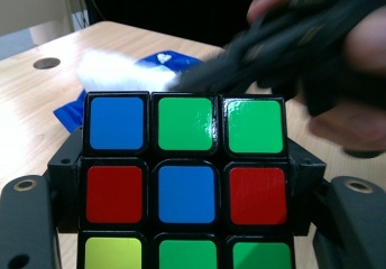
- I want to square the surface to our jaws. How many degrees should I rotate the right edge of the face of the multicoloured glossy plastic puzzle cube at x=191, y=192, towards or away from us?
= Turn it away from us by 3 deg
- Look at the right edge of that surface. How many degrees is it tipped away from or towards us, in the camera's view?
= Away by 7 deg
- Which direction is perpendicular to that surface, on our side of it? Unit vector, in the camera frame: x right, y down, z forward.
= [0.12, -0.12, -0.99]
